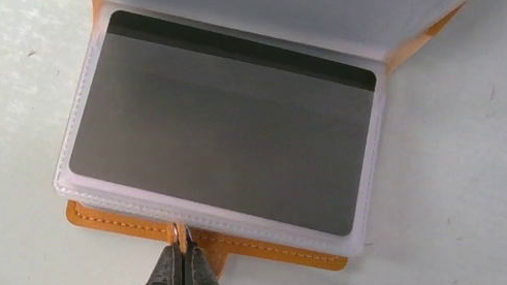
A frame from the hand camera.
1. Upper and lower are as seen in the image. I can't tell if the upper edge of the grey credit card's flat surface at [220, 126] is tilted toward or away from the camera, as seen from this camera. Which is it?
away
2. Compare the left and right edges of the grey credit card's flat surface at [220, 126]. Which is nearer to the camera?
left
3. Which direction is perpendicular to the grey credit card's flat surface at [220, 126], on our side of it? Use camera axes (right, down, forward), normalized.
[0.22, -0.15, -0.96]
